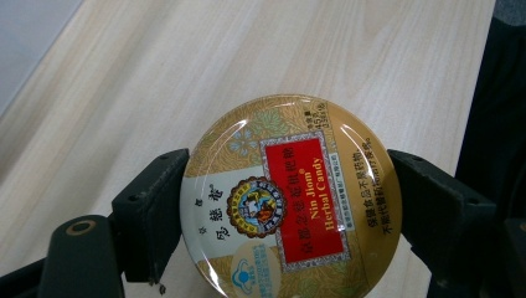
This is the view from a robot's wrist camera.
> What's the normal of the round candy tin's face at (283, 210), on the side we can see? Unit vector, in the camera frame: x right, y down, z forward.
x=0.03, y=-0.10, z=-0.99
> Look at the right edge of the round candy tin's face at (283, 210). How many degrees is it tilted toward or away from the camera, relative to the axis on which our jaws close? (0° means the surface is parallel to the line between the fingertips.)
2° away from the camera
